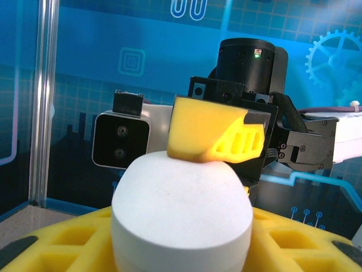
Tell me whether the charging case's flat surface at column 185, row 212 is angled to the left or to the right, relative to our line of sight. right
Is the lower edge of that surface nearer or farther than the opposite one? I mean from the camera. nearer
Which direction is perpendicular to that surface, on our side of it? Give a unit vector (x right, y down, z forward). (0.11, -0.91, -0.41)
